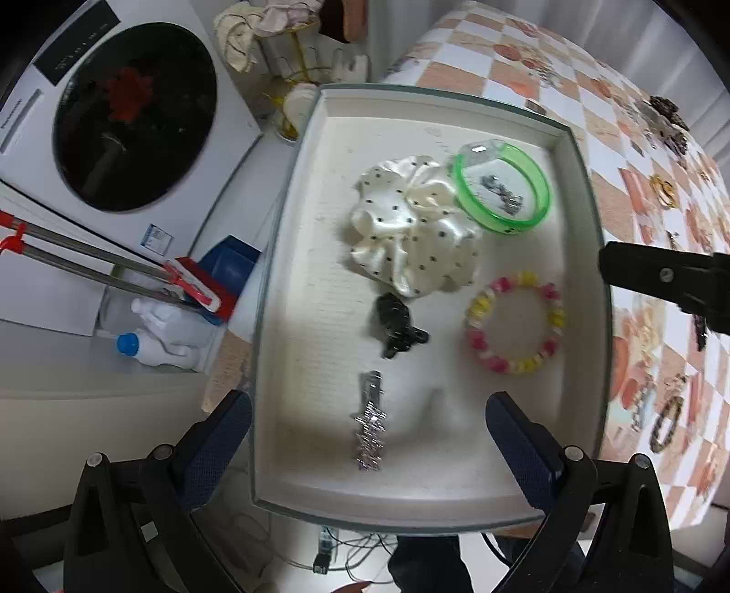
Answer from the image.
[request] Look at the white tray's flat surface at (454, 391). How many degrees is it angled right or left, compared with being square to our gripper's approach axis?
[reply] 5° left
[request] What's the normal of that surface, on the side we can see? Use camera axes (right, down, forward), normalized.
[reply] (-0.07, -0.20, -0.98)
